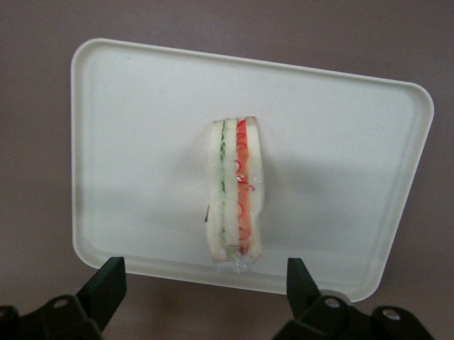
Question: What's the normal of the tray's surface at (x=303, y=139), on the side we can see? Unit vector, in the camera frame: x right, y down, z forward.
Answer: (-0.04, 0.24, -0.97)

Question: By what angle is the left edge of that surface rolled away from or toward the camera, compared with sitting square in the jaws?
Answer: Away by 2 deg.

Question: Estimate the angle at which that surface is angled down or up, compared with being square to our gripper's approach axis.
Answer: Down by 5 deg.

